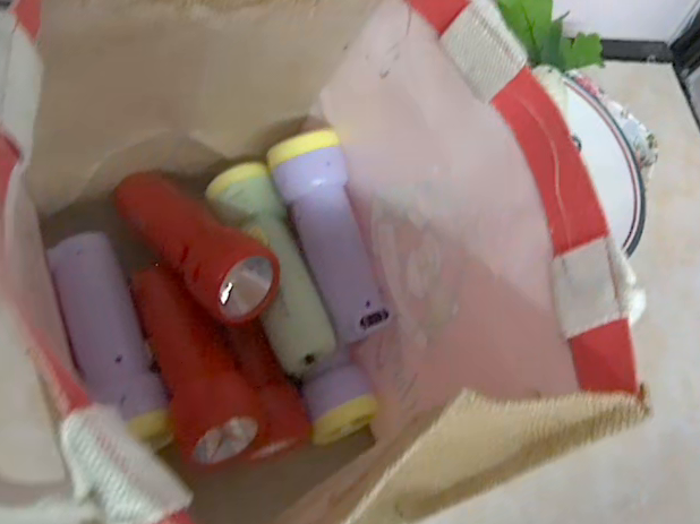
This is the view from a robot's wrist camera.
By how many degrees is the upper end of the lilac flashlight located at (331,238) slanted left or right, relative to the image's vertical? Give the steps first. Ends: upper (295,136); lower (367,337)
Result: left by 20 degrees
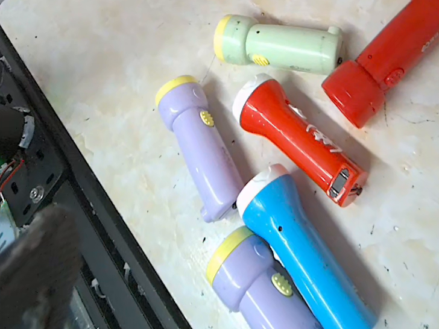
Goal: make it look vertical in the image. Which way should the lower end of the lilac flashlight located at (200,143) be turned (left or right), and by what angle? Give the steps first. Ends: lower (230,212); upper (173,79)
Result: turn it left by 23 degrees
